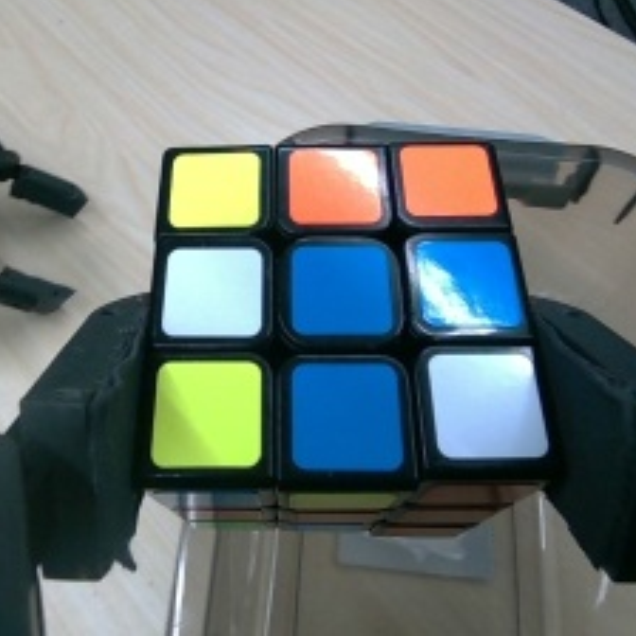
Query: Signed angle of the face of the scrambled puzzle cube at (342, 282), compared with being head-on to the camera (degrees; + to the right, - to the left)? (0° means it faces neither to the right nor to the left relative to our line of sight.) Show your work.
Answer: Normal (right, down, forward): [0.05, -0.38, -0.92]
Result: 6
